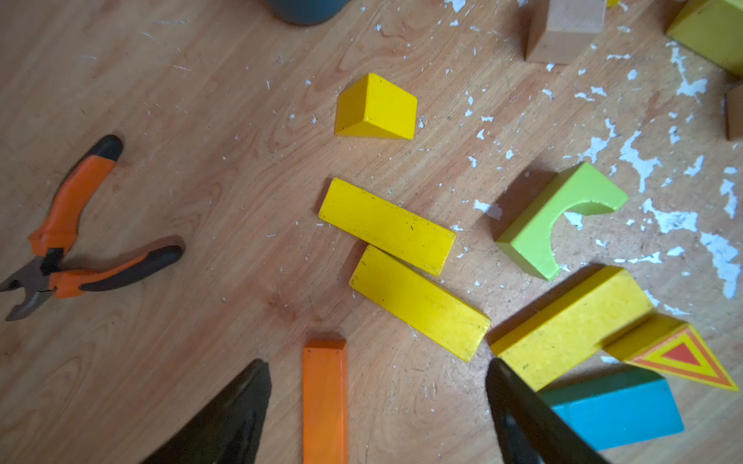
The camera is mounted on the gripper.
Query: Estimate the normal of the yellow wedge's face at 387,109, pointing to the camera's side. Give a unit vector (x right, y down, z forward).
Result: [0.56, 0.09, -0.82]
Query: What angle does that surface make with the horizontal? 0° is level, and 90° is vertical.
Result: 43°
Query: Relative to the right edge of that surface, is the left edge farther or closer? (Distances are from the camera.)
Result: closer
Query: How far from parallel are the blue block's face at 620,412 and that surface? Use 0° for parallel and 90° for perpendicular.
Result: 44°
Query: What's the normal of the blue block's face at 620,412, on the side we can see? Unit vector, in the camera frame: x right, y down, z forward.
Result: [-0.17, -0.02, -0.99]
